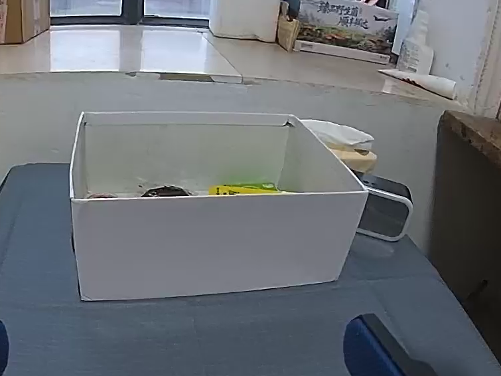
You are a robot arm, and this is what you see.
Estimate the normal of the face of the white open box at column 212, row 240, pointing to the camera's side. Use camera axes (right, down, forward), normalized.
[0.30, 0.53, -0.79]

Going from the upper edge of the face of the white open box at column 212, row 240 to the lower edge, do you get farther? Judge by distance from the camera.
yes

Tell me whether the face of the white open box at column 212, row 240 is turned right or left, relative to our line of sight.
right

